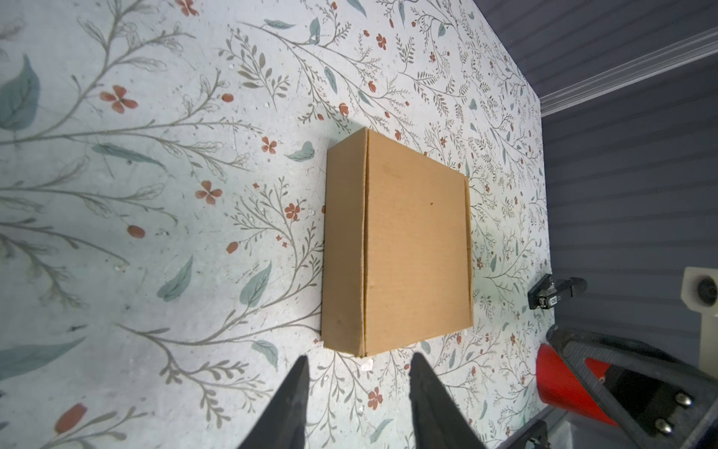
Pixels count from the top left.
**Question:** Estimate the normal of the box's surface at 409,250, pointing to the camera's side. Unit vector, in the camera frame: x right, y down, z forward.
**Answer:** [0.64, -0.10, -0.76]

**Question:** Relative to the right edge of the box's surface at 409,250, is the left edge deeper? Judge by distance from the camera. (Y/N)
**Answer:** N

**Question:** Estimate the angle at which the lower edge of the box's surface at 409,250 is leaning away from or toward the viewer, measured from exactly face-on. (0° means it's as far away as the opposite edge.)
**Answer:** 3° toward

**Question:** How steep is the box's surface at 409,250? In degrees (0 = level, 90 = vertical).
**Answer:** 0°

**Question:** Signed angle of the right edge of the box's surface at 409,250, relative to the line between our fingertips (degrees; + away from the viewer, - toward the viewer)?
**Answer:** 40

